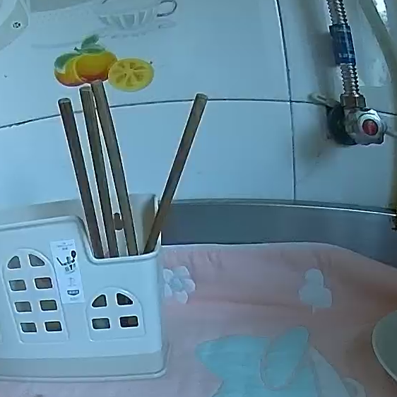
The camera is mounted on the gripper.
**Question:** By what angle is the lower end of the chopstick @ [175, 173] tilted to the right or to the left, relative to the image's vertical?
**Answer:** left by 19 degrees

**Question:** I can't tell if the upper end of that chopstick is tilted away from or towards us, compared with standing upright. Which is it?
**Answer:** towards

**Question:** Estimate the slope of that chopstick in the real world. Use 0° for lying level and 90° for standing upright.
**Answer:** 61 degrees

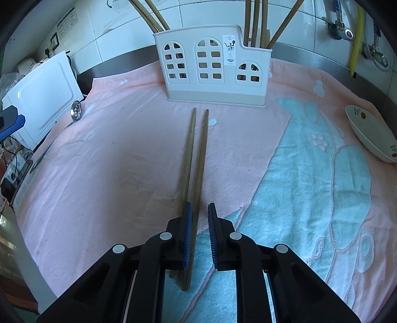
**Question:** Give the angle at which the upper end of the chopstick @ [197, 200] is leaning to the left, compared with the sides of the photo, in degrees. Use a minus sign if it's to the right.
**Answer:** -6

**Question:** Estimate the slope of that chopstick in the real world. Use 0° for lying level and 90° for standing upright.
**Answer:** 0 degrees

